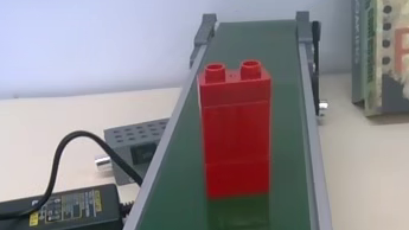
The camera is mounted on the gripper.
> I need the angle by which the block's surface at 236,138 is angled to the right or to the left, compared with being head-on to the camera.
6° to the right
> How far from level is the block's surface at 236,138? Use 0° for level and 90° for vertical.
88°
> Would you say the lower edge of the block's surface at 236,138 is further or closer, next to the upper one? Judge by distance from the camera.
Further
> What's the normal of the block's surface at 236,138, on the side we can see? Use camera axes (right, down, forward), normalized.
(0.04, 0.33, -0.94)
